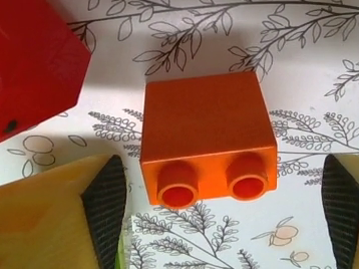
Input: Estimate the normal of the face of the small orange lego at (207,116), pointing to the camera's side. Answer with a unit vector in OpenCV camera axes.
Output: (-0.12, -0.68, -0.72)
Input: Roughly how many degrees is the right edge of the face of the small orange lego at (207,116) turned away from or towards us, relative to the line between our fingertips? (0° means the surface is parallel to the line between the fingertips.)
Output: Towards us by 2°.
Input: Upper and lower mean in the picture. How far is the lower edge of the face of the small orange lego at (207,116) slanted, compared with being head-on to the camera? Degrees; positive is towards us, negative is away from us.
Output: 46
